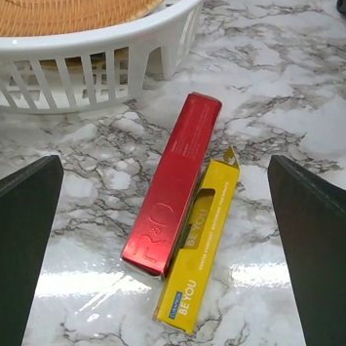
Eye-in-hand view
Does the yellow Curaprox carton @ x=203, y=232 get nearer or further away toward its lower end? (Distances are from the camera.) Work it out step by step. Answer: Ends: lower x=171, y=326; upper x=231, y=148
Axis, upper to lower (right, down, forward): x=-0.36, y=0.87, z=-0.34
Result: nearer
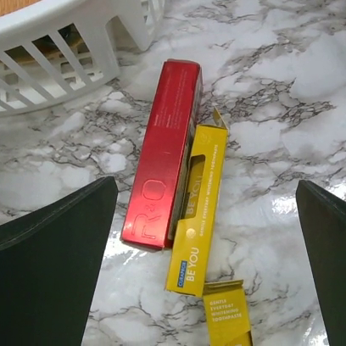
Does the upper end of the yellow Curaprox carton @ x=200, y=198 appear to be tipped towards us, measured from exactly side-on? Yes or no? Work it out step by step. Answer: Ends: upper x=215, y=110; lower x=184, y=294
Axis, lower to upper (right, down, forward): x=0.18, y=-0.96, z=0.20
Result: no
